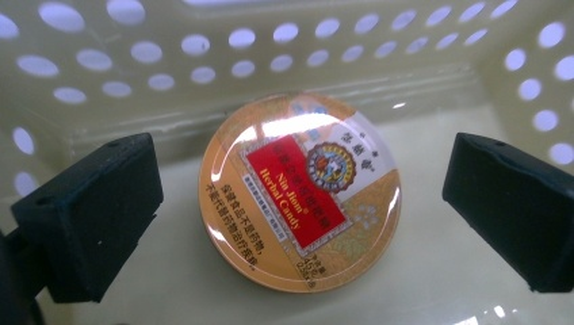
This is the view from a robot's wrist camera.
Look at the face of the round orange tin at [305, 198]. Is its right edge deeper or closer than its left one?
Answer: Deeper
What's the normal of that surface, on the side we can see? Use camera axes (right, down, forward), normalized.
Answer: x=0.14, y=-0.25, z=-0.96
